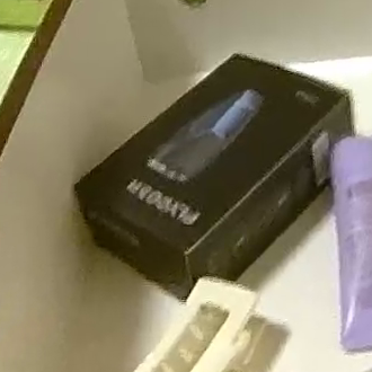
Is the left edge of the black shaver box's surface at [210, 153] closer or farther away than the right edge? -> Farther away
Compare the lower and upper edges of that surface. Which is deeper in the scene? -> Upper
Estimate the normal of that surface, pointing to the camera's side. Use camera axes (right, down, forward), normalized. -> [-0.22, -0.70, -0.68]
